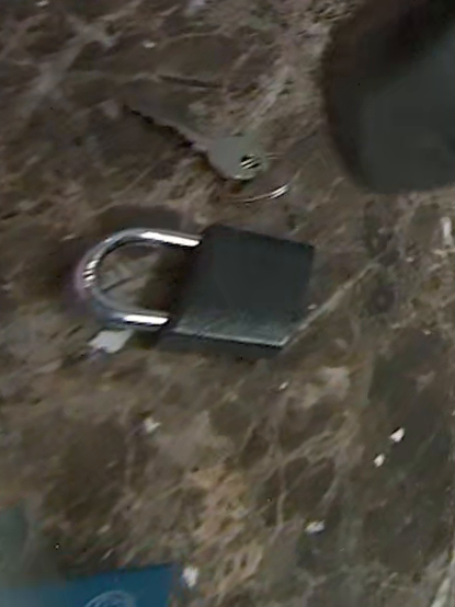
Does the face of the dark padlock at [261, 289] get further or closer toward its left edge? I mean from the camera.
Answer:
Closer
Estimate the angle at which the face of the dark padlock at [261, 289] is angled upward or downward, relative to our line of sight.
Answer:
Up by 25 degrees
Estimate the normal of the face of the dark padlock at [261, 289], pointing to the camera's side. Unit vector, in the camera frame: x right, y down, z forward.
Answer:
x=0.38, y=-0.39, z=-0.84
